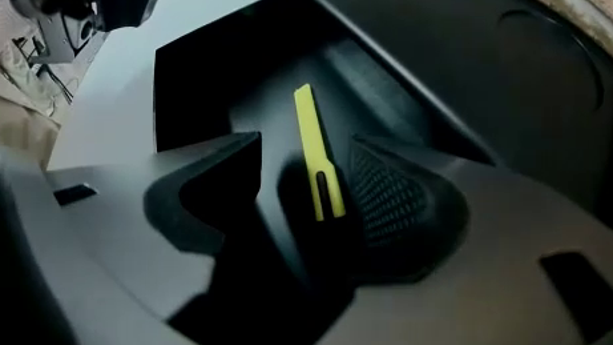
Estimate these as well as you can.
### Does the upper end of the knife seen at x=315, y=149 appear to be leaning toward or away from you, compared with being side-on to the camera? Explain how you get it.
Ends: upper x=299, y=85; lower x=334, y=218
Axis, lower to upper (right, down, forward): [-0.22, -0.96, 0.20]
Result: Away from me

